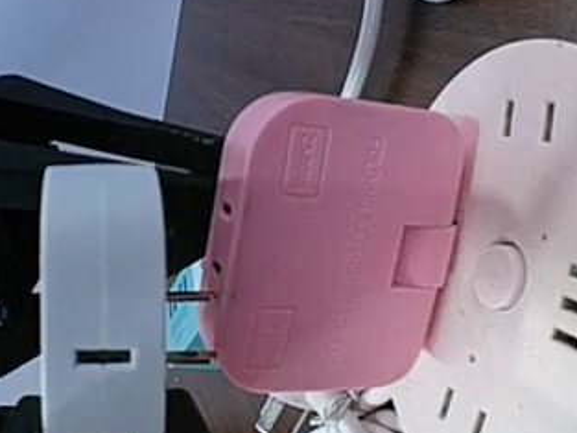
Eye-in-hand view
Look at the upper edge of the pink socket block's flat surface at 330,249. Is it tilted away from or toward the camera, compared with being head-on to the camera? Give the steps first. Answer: Normal (right, down, forward): x=0.39, y=0.24, z=-0.89
Result: Toward
